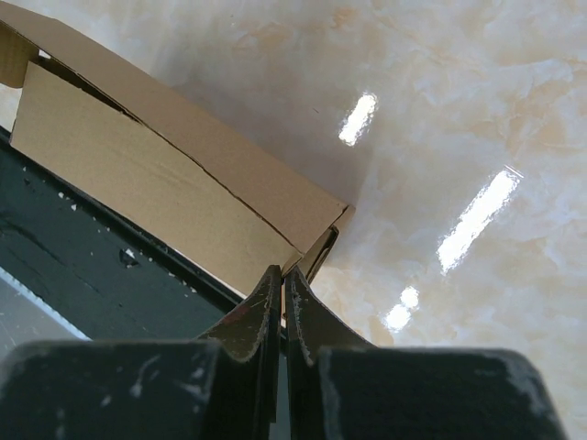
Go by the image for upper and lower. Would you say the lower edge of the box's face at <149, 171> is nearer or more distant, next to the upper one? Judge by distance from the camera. More distant.
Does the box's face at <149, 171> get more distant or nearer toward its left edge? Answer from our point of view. More distant.
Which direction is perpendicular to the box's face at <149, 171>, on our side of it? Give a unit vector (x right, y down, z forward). [-0.29, 0.24, -0.93]
